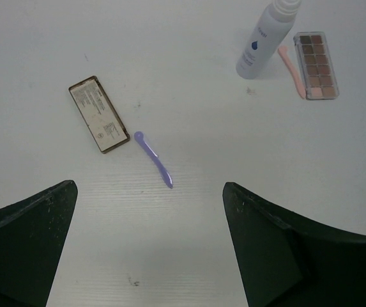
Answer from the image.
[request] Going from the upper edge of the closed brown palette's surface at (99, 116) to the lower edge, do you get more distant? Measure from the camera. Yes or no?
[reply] No.
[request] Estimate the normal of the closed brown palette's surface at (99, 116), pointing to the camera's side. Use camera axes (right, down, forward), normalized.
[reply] x=0.10, y=-0.26, z=-0.96
